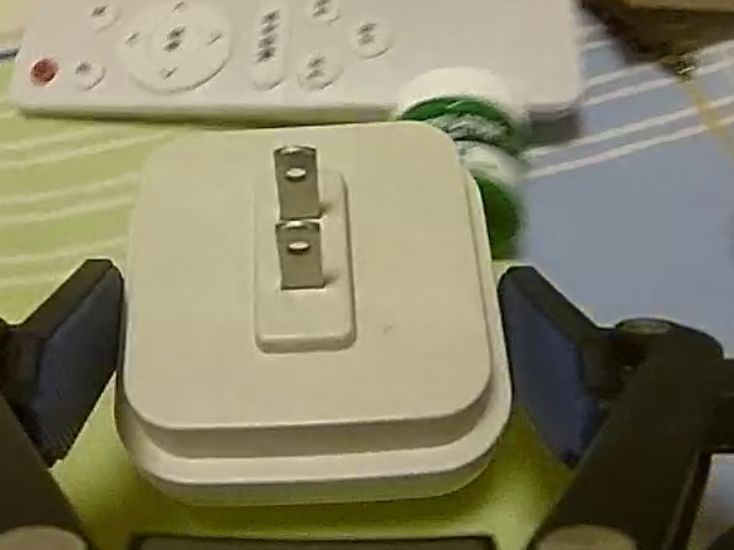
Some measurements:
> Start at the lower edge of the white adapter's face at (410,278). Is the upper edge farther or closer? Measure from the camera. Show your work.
Normal (right, down, forward): x=0.01, y=-0.48, z=-0.88
Result: farther
